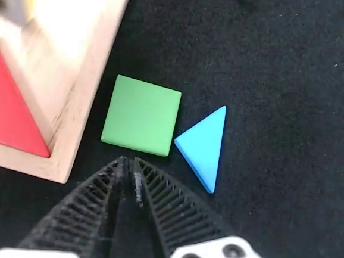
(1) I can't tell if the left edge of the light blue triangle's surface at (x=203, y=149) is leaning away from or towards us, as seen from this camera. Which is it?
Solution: Towards.
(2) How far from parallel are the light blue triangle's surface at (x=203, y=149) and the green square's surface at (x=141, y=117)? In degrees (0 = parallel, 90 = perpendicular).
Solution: 1°.
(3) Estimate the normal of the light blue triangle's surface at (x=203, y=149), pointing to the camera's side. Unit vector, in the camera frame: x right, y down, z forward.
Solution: (0.21, -0.14, -0.97)
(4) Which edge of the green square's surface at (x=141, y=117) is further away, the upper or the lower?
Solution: Upper.
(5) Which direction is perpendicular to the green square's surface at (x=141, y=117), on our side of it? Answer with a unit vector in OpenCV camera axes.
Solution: (0.22, -0.14, -0.97)
